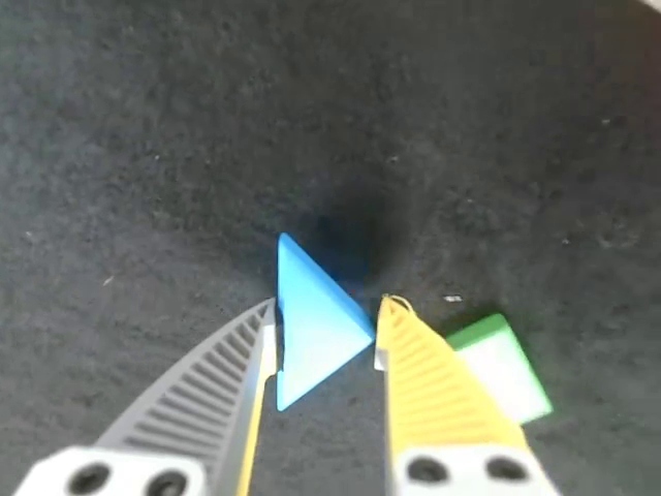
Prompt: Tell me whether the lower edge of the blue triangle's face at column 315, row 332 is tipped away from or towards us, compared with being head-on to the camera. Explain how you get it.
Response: Normal (right, down, forward): x=-0.07, y=0.37, z=-0.93
Result: Away from us

